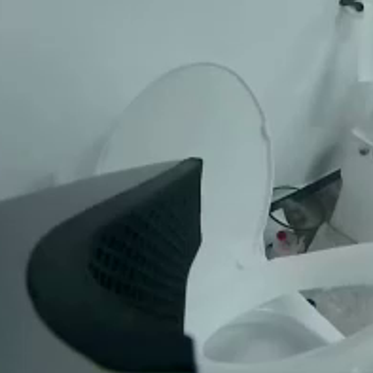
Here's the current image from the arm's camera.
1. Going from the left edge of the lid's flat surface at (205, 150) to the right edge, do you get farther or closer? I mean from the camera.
farther
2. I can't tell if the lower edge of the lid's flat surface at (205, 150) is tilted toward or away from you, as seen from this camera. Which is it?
away
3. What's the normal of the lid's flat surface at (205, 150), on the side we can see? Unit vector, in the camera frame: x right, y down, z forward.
[0.51, 0.41, -0.75]
